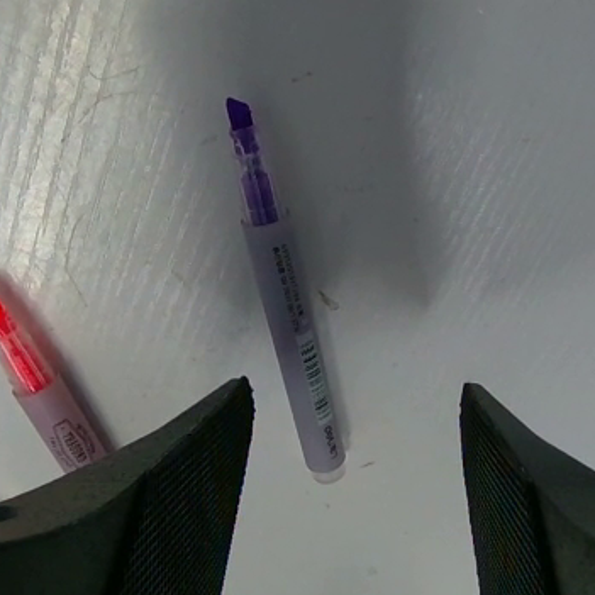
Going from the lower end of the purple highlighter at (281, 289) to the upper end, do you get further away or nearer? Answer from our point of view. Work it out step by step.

Ends: upper (231, 98); lower (330, 473)
Axis, lower to upper (right, down, forward): x=-0.21, y=-0.84, z=-0.51
Result: Nearer

